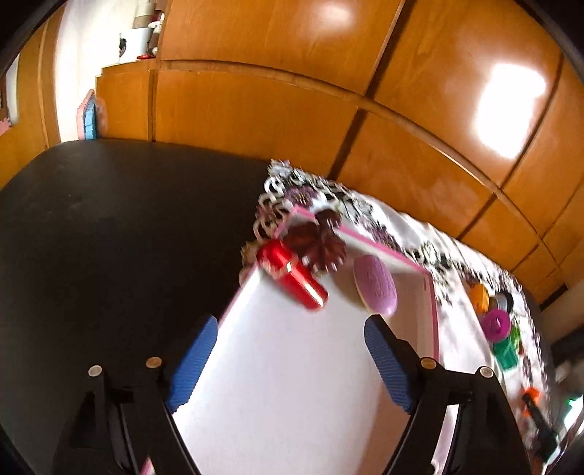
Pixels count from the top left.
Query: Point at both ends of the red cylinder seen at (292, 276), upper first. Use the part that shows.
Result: (261, 244) and (323, 307)
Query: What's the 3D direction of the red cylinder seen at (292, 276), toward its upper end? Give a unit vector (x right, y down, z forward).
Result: [-0.65, -0.72, -0.25]
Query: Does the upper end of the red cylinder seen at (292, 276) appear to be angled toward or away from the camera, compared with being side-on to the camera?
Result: toward
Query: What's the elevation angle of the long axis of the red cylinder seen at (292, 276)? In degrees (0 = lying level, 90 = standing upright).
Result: 31°
